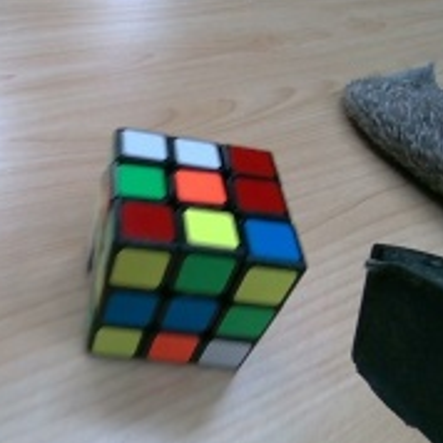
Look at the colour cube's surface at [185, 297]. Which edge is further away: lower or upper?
The lower edge.
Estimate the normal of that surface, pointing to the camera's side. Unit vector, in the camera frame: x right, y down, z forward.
(0.13, 0.64, -0.75)
